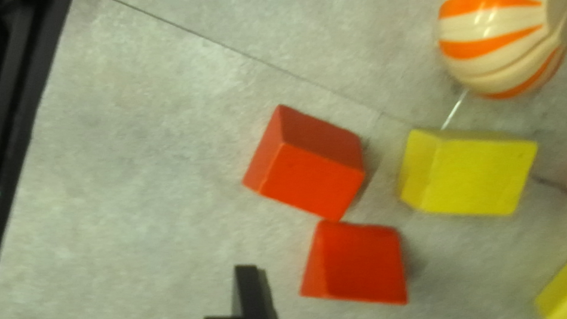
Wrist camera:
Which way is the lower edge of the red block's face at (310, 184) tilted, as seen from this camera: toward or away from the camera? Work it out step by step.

Normal (right, down, forward): (0.16, 0.34, -0.93)
Result: away from the camera

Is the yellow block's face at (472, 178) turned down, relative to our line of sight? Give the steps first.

Normal (right, down, forward): (0.14, 0.35, -0.93)
Result: yes

